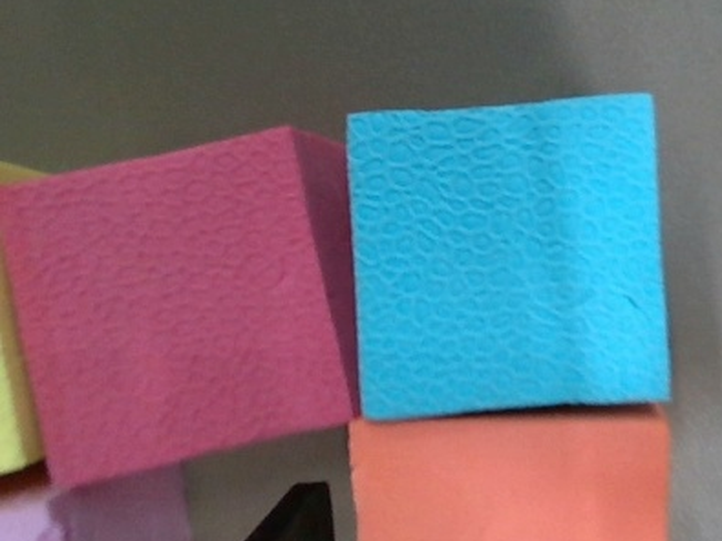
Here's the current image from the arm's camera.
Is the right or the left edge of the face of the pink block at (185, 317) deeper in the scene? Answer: left
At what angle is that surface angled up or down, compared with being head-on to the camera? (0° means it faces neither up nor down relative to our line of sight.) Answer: down by 3 degrees
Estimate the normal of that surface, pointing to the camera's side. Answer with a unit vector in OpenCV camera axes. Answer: (-0.28, -0.01, -0.96)
